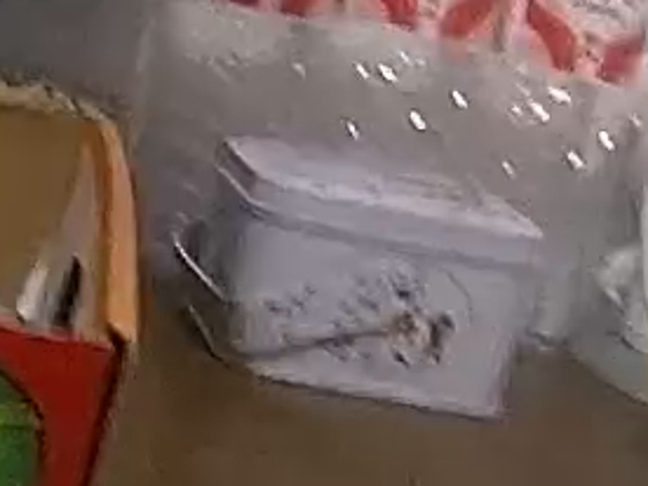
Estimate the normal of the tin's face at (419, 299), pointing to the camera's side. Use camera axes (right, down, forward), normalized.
[0.28, 0.20, -0.94]
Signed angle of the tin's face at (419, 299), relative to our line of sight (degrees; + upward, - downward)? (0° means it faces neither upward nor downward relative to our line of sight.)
-14
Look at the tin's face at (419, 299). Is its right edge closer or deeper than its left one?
deeper
